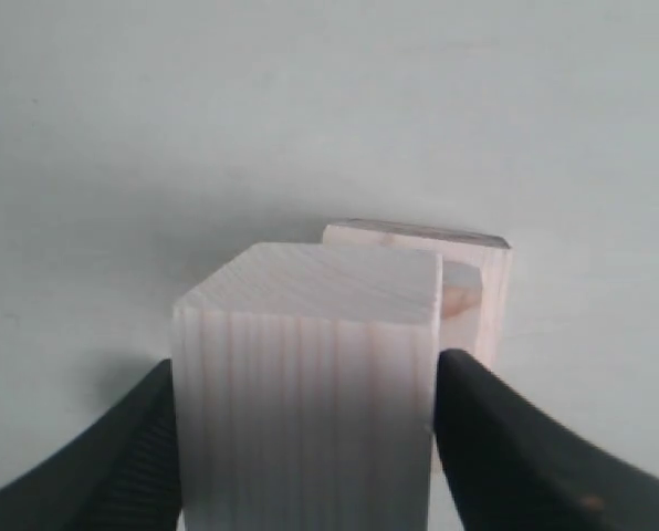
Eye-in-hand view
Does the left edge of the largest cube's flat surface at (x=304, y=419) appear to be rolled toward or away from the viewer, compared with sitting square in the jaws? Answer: Away
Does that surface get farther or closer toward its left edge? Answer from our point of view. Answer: Farther
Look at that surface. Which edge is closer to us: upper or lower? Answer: Upper
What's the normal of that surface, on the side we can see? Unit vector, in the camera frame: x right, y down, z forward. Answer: x=-0.09, y=0.20, z=-0.98
